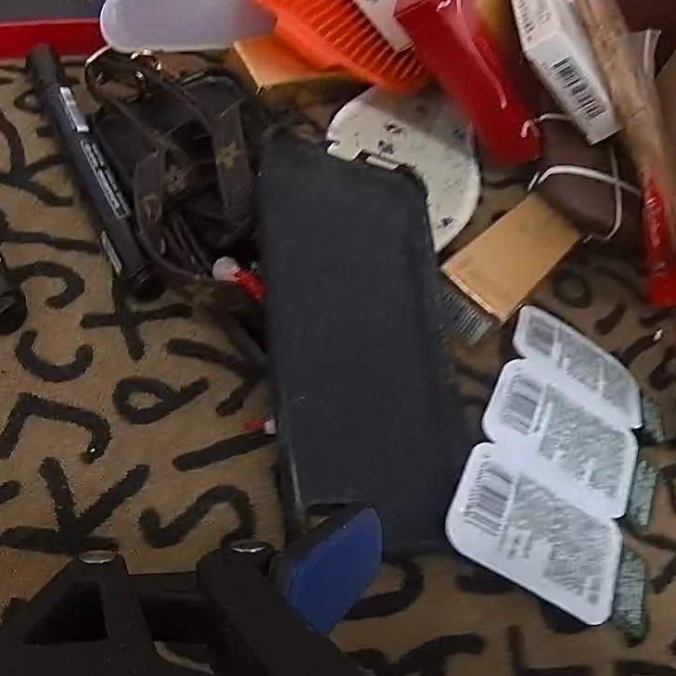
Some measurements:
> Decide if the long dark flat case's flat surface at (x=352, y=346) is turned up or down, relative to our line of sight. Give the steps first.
Normal (right, down, forward): x=0.32, y=-0.40, z=-0.86
Result: up
